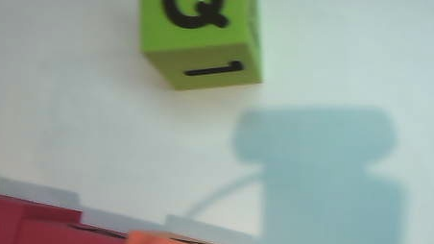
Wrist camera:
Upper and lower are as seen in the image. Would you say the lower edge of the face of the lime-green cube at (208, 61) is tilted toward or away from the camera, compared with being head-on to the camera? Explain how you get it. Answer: Normal (right, down, forward): x=0.04, y=0.96, z=-0.29
Result: away
